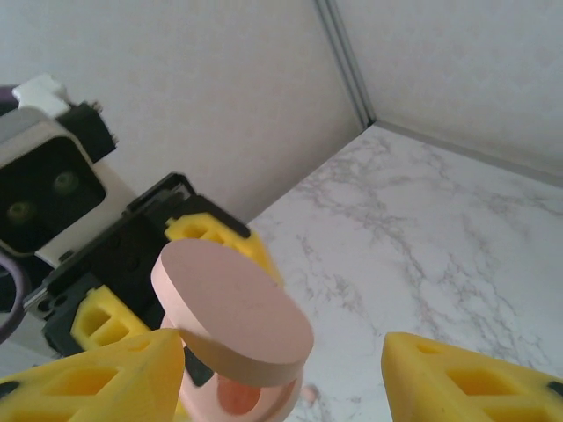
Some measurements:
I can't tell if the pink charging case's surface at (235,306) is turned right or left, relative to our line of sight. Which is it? Right
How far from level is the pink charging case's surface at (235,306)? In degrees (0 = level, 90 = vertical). 62°
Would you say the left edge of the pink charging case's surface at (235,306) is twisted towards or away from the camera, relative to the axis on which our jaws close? Towards the camera
